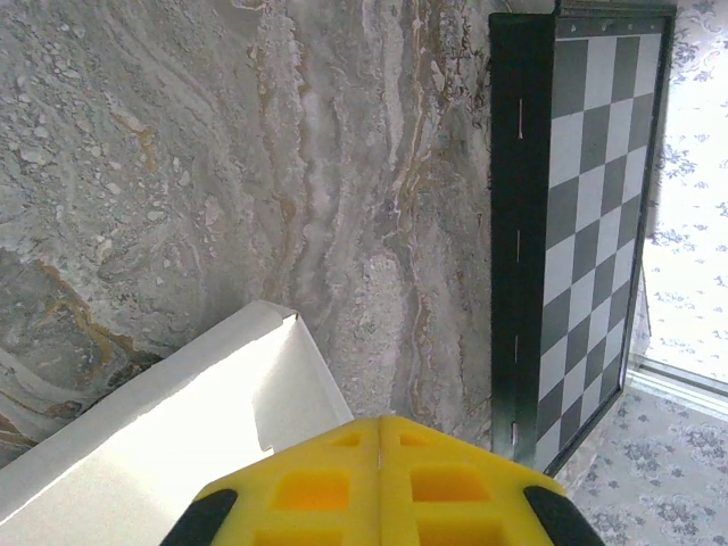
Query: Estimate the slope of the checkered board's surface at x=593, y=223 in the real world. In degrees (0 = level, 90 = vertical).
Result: 0°
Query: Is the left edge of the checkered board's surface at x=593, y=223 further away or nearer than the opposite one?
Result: nearer
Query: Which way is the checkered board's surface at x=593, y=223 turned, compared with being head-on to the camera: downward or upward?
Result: downward
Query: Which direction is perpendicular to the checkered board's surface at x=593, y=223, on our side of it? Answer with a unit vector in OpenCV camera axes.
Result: [0.66, 0.22, -0.72]
